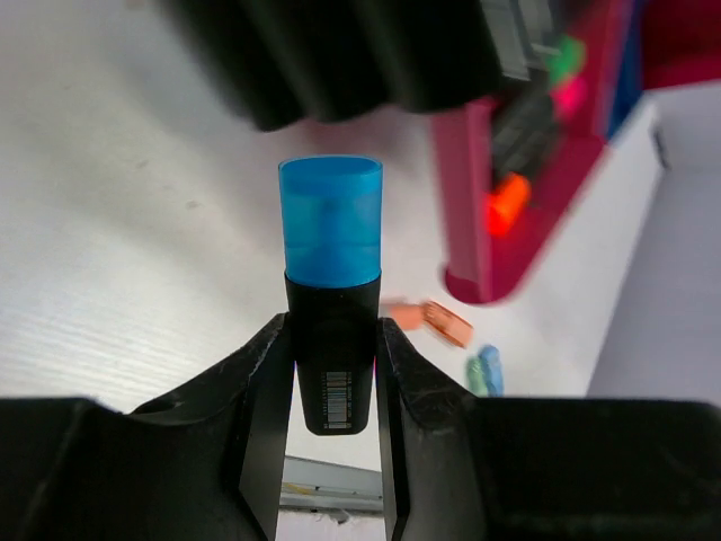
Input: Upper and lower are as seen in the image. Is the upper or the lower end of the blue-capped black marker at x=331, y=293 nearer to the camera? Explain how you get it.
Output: Ends: upper x=326, y=155; lower x=337, y=434
Axis, lower to upper (right, down, forward): (0.00, -0.84, -0.55)
Result: upper
